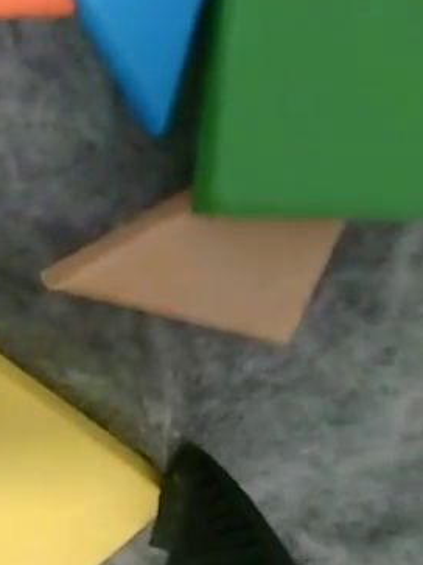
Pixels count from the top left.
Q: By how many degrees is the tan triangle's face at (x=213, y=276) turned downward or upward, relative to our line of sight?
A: down by 22°
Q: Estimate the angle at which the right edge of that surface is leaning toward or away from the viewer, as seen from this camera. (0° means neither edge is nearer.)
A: away by 18°
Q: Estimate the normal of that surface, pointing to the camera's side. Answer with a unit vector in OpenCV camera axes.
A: [0.29, 0.36, -0.89]
